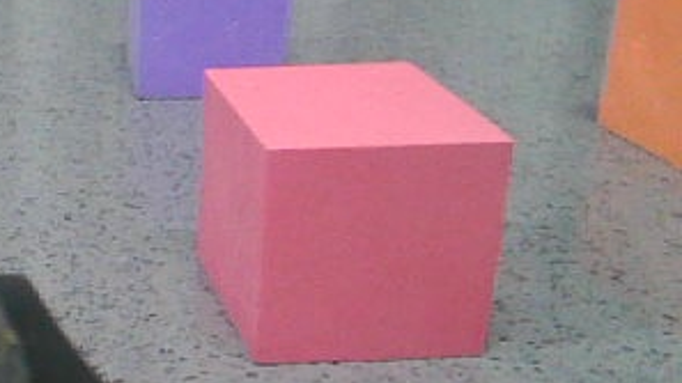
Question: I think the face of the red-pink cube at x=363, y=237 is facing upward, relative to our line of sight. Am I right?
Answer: No

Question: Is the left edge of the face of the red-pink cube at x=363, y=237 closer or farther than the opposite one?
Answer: Closer

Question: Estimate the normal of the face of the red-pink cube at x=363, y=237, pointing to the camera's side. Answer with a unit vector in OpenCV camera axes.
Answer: (0.32, 0.42, -0.85)

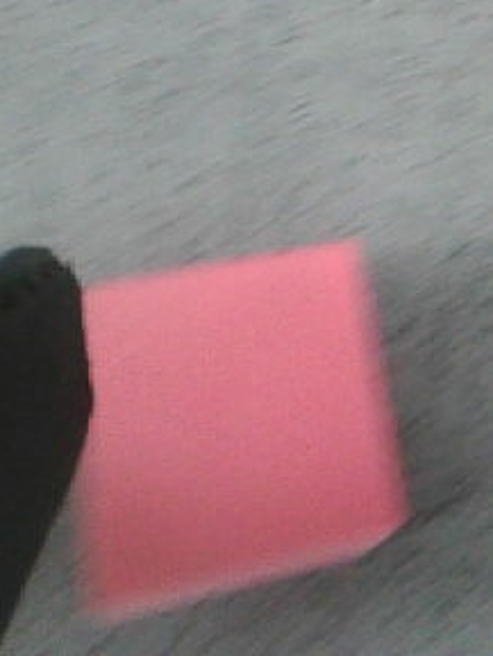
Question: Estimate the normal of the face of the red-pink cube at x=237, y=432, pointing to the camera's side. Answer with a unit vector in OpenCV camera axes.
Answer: (0.03, -0.24, -0.97)

